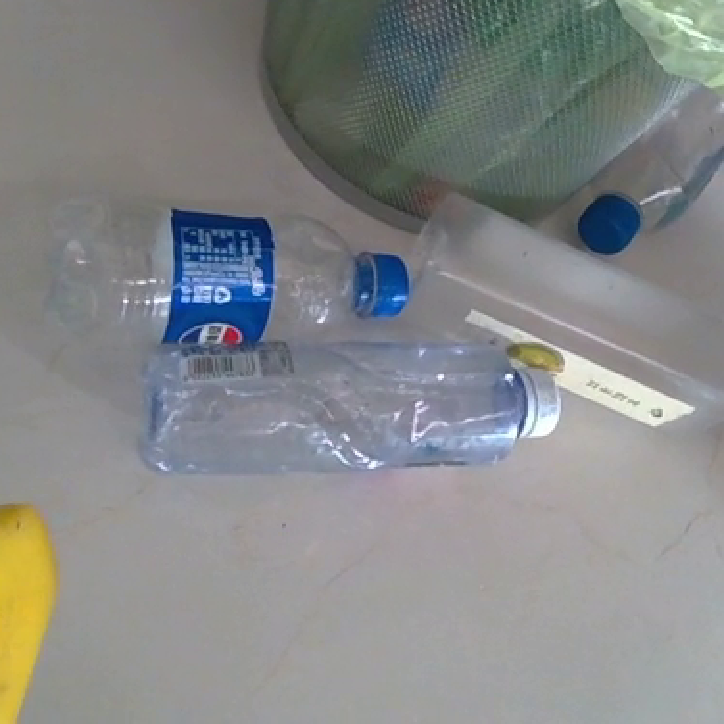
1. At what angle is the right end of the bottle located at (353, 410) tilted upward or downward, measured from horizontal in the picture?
2 degrees upward
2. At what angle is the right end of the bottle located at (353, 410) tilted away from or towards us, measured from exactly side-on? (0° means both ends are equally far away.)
20 degrees away from us
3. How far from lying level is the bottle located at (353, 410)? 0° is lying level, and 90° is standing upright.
1 degree
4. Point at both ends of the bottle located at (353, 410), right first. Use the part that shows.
(559, 404) and (142, 417)
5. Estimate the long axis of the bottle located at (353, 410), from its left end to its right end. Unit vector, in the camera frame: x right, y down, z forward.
[0.95, -0.01, 0.33]
